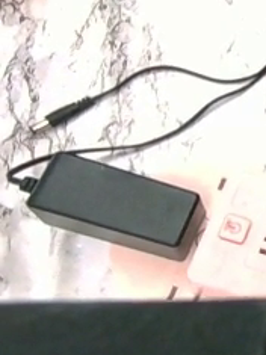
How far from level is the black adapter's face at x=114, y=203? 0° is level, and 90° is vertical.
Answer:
1°
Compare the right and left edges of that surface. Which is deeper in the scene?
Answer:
Left
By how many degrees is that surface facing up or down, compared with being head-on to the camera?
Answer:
12° up
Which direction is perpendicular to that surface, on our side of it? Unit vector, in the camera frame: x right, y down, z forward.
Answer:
(-0.14, -0.24, -0.96)
